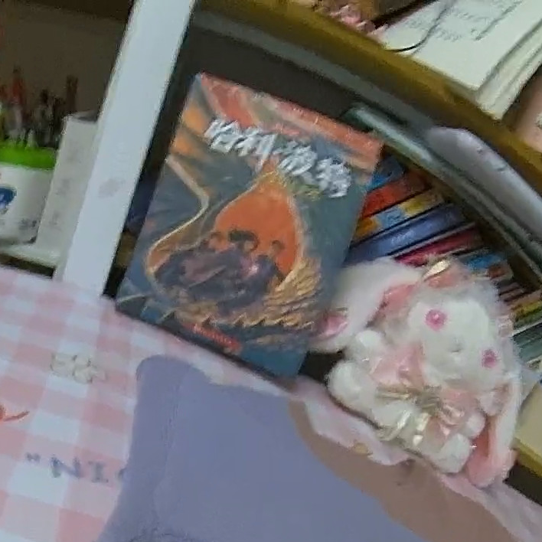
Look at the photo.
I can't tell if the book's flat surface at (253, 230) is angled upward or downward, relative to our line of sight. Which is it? Up
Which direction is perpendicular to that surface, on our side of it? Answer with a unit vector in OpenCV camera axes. x=0.03, y=-0.07, z=-1.00
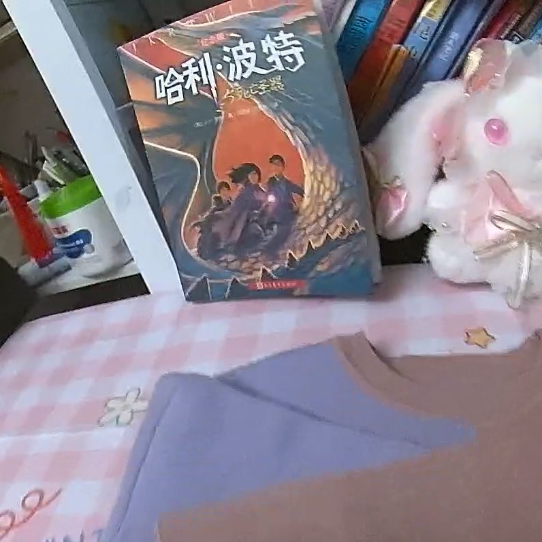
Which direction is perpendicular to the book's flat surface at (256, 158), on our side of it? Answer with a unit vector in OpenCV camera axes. x=-0.45, y=0.27, z=-0.85
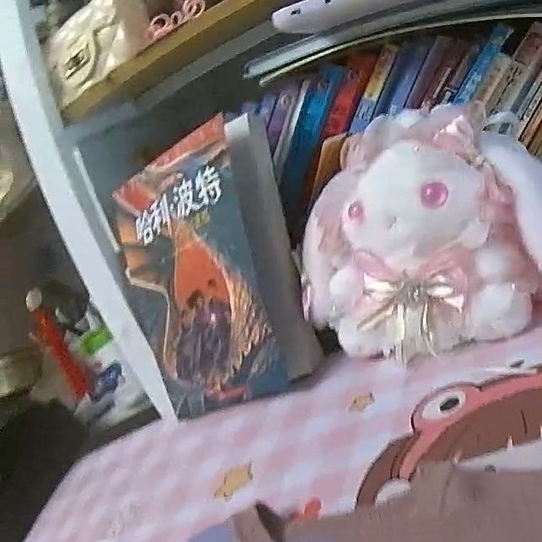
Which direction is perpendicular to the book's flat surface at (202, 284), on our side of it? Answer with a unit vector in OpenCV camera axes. x=-0.65, y=0.20, z=-0.74
